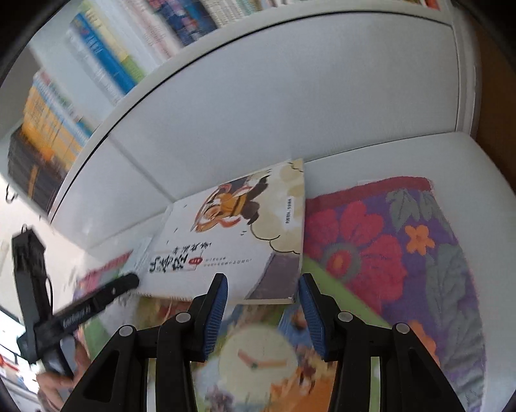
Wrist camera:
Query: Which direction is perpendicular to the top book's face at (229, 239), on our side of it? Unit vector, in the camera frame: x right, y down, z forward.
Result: (-0.42, -0.69, -0.58)
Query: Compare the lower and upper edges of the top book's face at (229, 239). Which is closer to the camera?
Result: lower
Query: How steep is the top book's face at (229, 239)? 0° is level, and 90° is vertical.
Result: 2 degrees
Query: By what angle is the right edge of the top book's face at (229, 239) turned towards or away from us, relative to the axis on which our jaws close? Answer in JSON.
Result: {"direction": "towards", "degrees": 25}
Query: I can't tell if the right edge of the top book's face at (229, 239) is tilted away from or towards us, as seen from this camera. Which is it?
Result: towards
